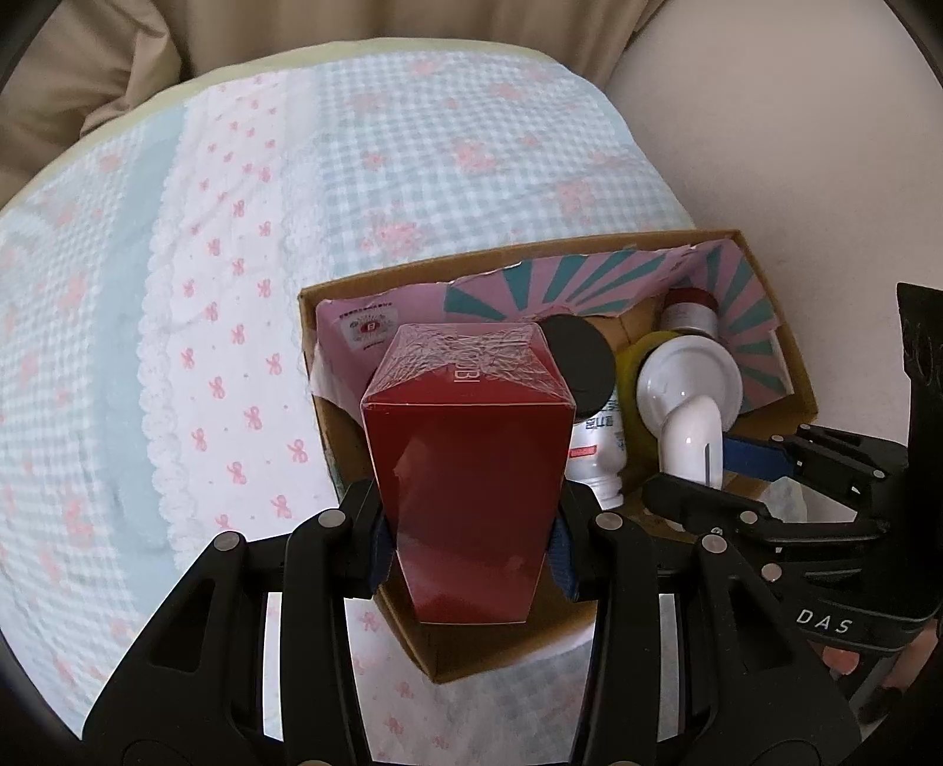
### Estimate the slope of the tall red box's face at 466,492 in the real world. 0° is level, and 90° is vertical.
41°

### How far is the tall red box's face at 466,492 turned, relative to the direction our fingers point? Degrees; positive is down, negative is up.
7

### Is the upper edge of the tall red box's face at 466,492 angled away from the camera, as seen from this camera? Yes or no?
no

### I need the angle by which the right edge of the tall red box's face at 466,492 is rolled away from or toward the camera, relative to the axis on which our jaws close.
0°

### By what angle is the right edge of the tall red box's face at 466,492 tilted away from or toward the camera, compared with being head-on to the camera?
0°

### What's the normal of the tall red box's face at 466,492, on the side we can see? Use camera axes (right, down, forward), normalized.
[0.01, 0.44, -0.90]

